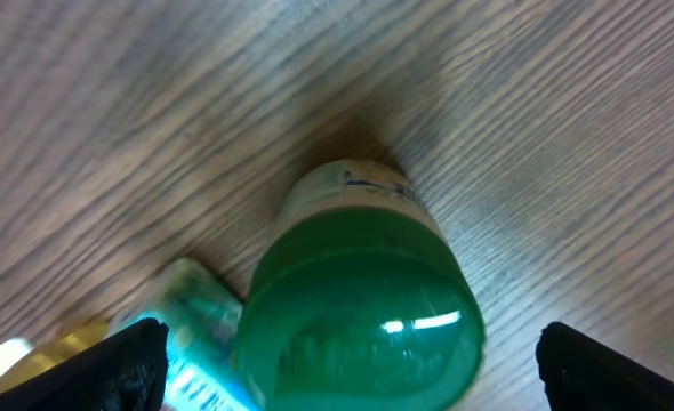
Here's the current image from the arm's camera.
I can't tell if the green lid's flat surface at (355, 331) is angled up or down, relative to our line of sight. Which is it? Down.
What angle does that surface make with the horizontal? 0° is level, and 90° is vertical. 1°.
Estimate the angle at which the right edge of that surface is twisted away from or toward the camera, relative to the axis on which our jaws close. 3° away.
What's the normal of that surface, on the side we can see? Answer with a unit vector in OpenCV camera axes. x=-0.01, y=0.33, z=-0.94
